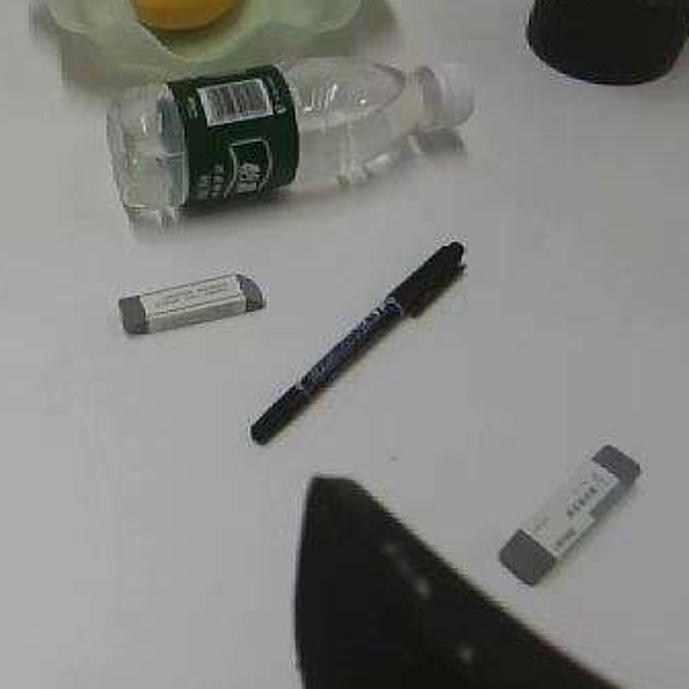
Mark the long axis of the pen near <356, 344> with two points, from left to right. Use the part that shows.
<253, 437> and <464, 247>
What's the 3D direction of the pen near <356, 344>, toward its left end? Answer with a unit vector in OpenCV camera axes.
(-0.62, 0.58, -0.54)
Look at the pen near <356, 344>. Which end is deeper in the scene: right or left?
right
